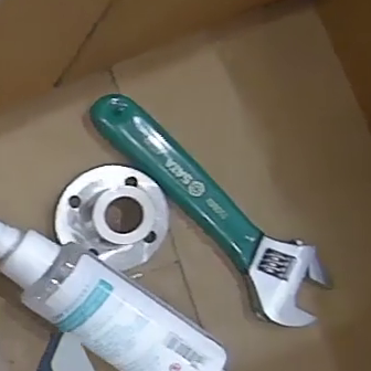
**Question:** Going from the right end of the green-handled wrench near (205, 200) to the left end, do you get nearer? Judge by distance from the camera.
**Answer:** yes

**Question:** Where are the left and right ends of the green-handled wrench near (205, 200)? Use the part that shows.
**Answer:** (99, 98) and (319, 318)

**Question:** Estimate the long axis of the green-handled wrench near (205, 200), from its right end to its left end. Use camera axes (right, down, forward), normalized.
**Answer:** [-0.65, -0.73, -0.19]

